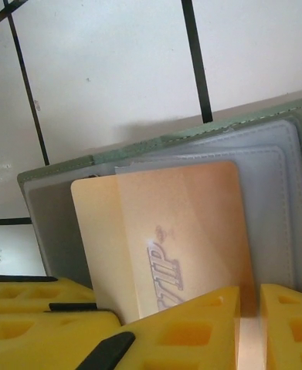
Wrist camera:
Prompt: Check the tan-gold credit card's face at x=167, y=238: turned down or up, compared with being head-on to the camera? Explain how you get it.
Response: Normal (right, down, forward): [-0.58, 0.16, -0.80]
Result: Down

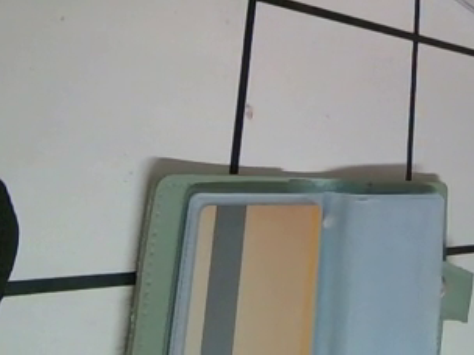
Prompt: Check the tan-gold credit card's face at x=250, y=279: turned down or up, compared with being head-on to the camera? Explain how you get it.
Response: Normal (right, down, forward): [0.55, 0.12, -0.82]
Result: Down

